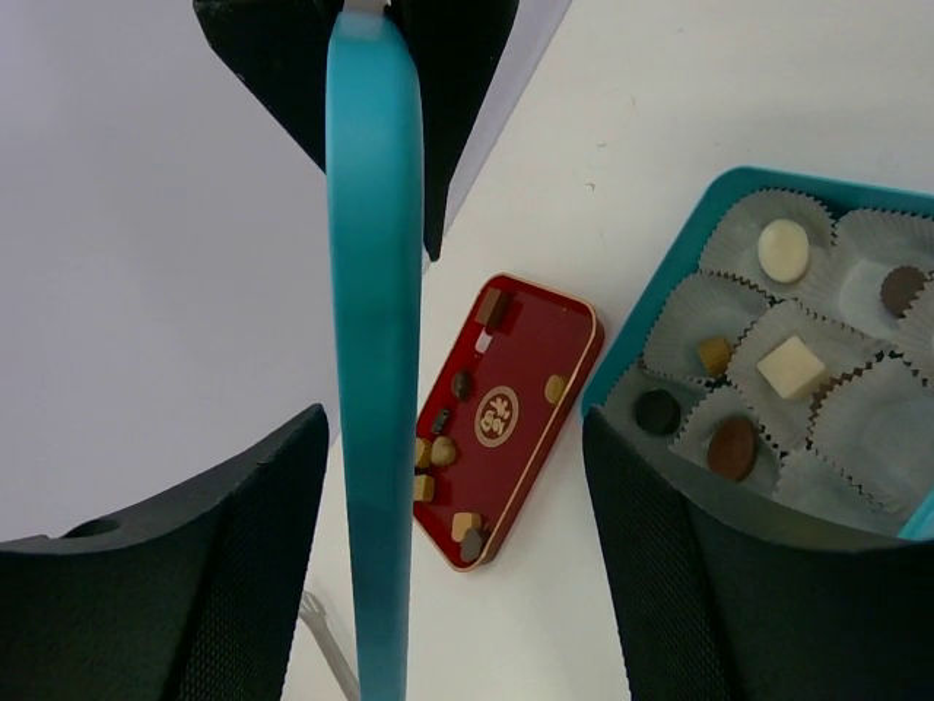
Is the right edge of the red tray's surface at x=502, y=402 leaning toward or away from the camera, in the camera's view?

Toward the camera

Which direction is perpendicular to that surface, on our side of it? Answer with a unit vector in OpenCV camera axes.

(-0.76, -0.33, -0.56)

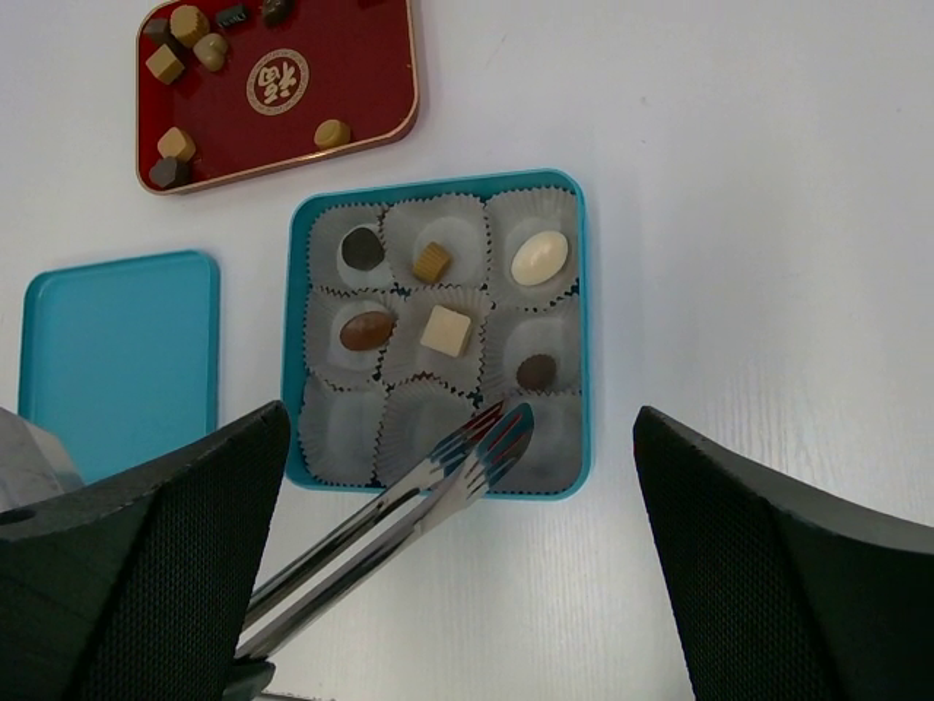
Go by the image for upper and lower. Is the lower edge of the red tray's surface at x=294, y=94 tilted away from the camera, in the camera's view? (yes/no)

No

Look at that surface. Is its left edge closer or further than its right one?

Further

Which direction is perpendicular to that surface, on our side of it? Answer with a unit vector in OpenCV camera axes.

(-0.27, -0.13, -0.95)

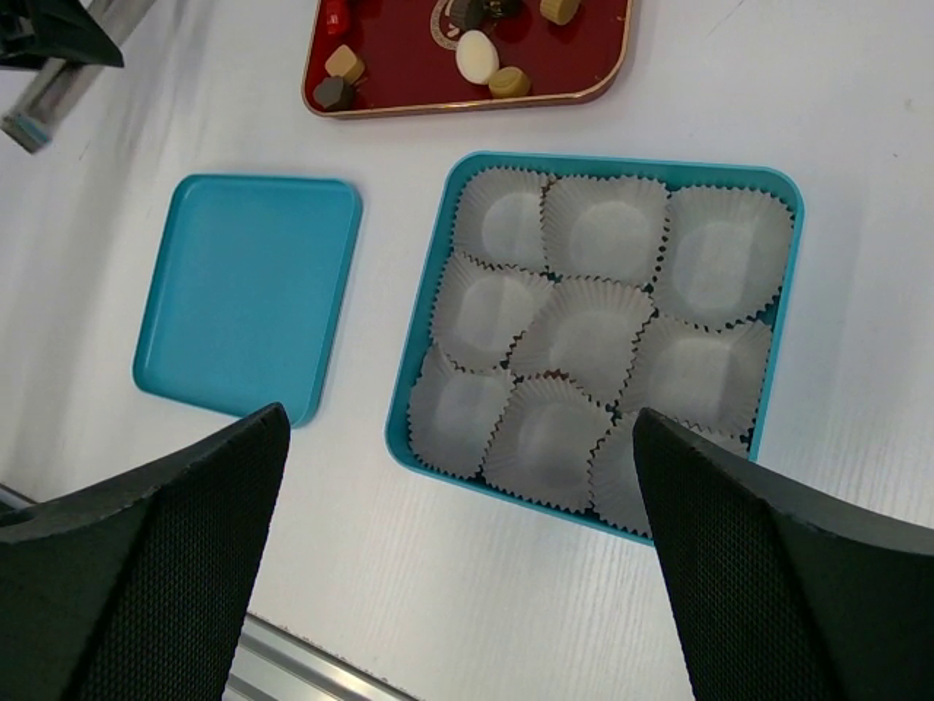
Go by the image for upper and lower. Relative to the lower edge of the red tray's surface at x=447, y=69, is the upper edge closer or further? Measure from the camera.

Further

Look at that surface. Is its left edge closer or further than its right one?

Further

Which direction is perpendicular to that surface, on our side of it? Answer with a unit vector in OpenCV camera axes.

(-0.39, -0.15, -0.91)

